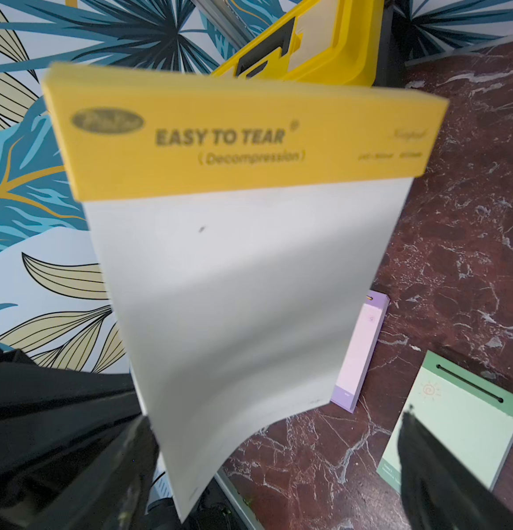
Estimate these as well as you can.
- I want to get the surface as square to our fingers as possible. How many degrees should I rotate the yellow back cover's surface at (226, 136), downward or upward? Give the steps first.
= Normal (right, down, forward): x=0.31, y=0.60, z=-0.74
Fingers: x=0.06, y=-0.46, z=0.89
Result: Turn it 12° up.
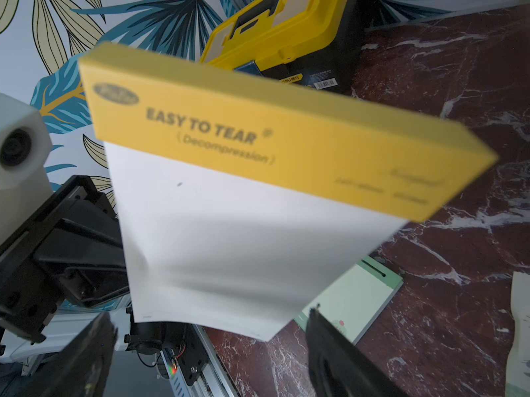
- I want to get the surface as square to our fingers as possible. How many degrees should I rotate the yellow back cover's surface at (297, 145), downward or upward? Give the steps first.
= Normal (right, down, forward): x=-0.02, y=0.71, z=-0.71
Fingers: x=-0.22, y=-0.46, z=0.86
Result: Turn it 19° up.
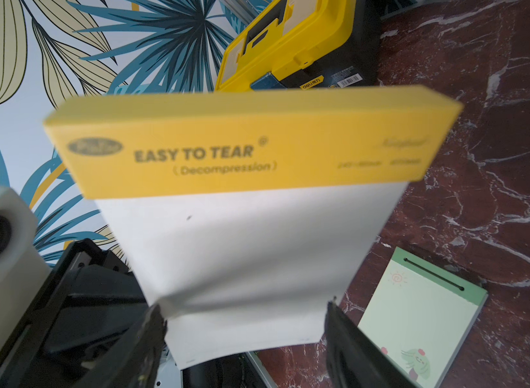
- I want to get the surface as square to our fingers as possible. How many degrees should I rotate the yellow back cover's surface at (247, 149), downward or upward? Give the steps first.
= Normal (right, down, forward): x=0.15, y=0.62, z=-0.77
Fingers: x=-0.09, y=-0.46, z=0.88
Result: Turn it 11° up.
